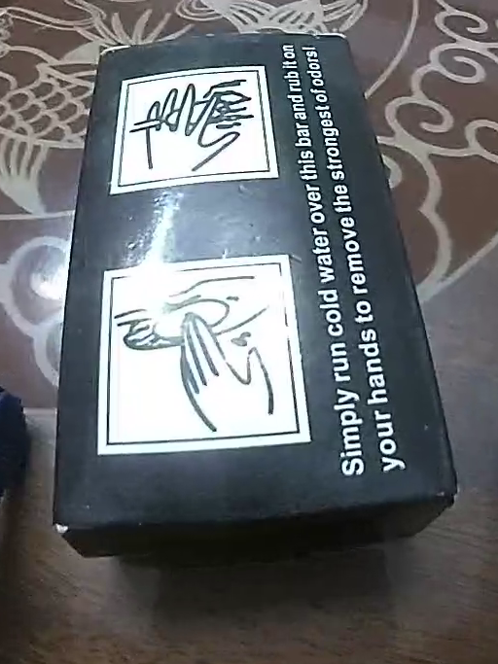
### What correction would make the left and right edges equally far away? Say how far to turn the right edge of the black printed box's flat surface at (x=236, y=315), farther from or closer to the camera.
Turn it farther from the camera by 3°.

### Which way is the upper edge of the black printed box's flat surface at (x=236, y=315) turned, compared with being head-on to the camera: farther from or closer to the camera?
Farther.

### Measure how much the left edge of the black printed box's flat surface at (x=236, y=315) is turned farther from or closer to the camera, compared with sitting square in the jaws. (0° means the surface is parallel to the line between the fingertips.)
Farther by 1°.

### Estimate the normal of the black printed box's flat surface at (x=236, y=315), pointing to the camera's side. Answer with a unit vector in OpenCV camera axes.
(-0.03, -0.45, -0.89)

